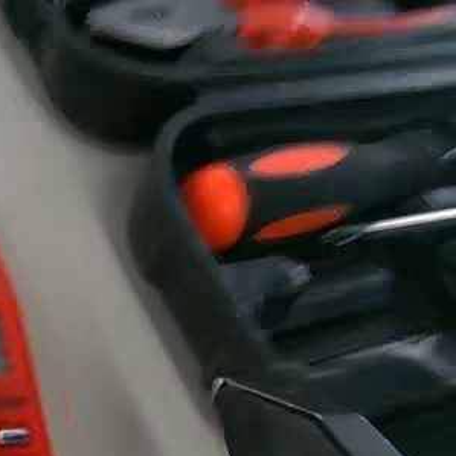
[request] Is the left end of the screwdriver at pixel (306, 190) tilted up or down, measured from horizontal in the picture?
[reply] down
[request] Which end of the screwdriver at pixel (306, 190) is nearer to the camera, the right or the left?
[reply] left
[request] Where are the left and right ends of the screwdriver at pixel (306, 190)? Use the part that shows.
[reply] (186, 217) and (453, 156)
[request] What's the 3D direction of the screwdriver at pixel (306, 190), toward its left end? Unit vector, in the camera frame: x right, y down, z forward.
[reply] (-0.73, 0.16, -0.67)
